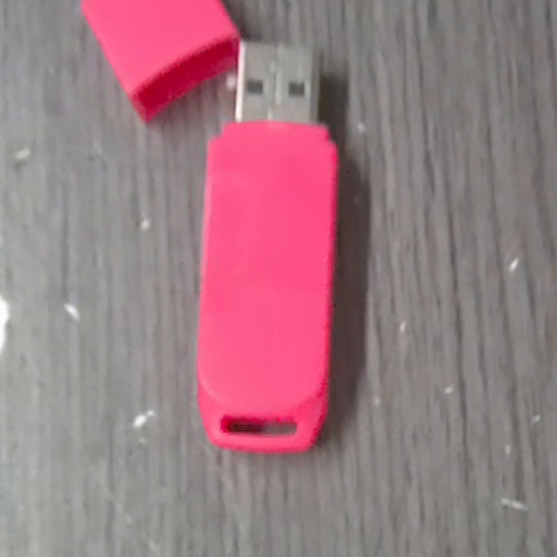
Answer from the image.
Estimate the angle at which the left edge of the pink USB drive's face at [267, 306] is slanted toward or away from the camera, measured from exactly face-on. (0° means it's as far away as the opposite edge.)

9° away

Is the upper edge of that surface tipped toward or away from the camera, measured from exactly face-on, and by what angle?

14° away

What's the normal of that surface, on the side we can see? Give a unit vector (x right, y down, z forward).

x=-0.13, y=-0.27, z=-0.95

